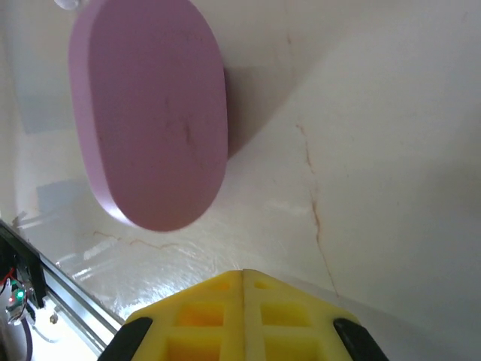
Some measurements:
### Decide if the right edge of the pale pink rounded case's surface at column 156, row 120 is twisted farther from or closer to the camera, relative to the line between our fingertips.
Farther.

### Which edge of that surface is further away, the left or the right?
Right.

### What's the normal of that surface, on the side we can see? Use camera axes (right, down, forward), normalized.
(0.80, 0.19, -0.57)

